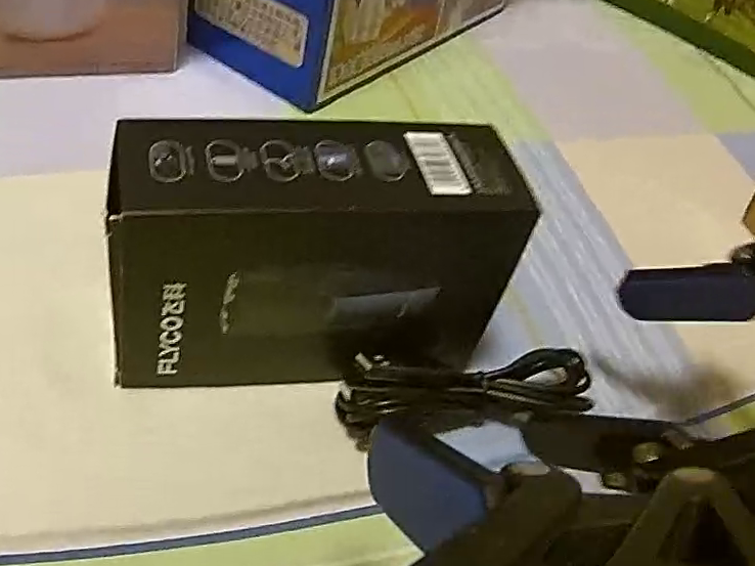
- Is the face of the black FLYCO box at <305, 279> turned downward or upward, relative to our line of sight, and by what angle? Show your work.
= Normal (right, down, forward): (0.26, 0.70, -0.66)
Result: down by 46°
